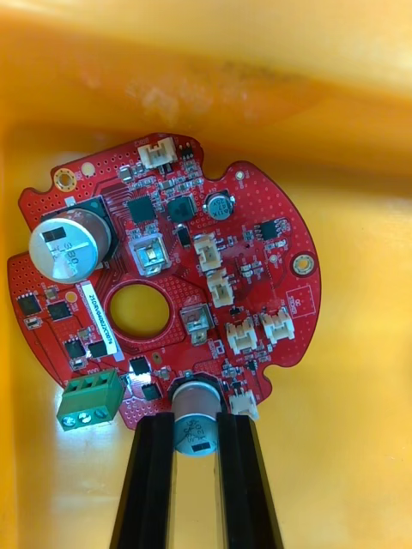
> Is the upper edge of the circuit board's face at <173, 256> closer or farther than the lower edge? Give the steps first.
Normal (right, down, forward): [0.02, 0.37, -0.93]
Result: closer
